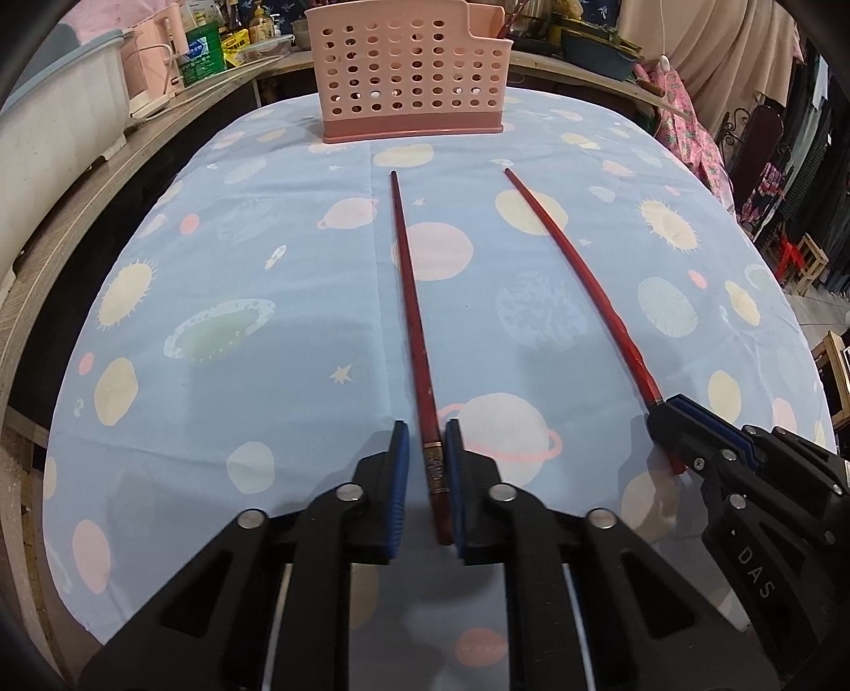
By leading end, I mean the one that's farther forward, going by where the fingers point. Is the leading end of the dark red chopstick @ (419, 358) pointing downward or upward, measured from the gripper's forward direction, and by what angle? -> 44 deg up.
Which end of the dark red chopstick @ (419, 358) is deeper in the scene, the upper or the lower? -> Upper.
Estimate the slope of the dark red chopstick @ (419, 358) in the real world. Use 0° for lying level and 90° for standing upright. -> 0 deg.
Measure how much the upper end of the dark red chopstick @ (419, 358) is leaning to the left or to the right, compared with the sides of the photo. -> 8 deg left.
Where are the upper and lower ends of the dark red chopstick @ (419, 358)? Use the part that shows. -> (393, 171) and (447, 545)
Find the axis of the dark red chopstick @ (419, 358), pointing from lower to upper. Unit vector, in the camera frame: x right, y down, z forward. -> (-0.14, -0.85, 0.50)
